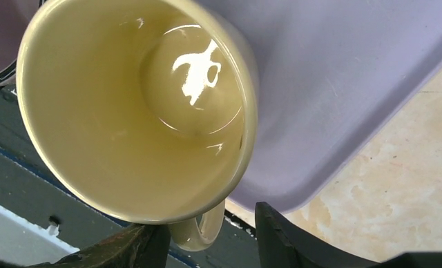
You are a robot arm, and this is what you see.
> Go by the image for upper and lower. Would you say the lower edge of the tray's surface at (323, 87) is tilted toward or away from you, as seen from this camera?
away from me
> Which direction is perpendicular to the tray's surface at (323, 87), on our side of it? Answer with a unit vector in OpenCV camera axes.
[-0.15, 0.32, -0.94]
